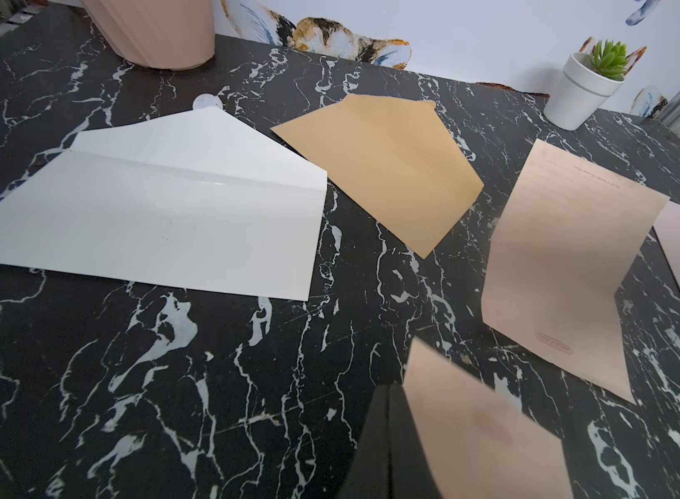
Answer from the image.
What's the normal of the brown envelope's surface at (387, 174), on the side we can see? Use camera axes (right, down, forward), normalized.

(0.05, -0.54, -0.84)

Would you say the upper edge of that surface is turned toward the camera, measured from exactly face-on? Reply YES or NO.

NO

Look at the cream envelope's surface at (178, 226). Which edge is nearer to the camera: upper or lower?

The lower edge

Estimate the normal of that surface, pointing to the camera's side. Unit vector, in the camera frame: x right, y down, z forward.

(0.08, -0.53, -0.84)

